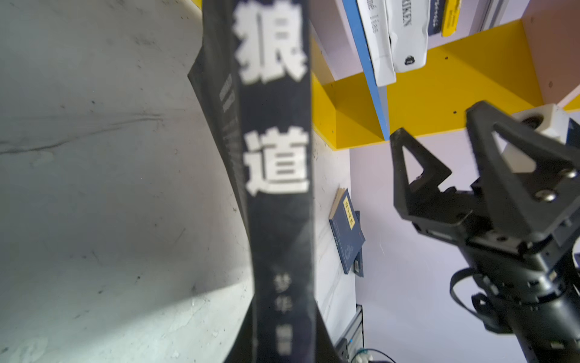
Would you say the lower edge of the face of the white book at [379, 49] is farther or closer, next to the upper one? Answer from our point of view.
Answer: Farther.
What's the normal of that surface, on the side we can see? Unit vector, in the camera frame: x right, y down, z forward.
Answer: [-0.04, 0.97, -0.24]
